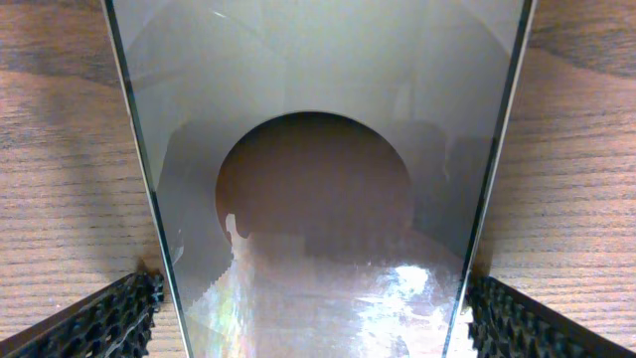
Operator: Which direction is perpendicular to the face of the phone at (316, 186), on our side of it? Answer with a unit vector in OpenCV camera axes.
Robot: (-0.02, 0.40, -0.92)
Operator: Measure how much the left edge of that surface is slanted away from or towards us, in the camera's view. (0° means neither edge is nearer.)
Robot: away from us by 1 degree
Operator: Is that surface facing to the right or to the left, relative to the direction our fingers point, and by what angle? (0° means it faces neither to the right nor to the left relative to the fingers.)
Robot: 0 degrees
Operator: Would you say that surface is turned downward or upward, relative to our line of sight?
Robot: downward
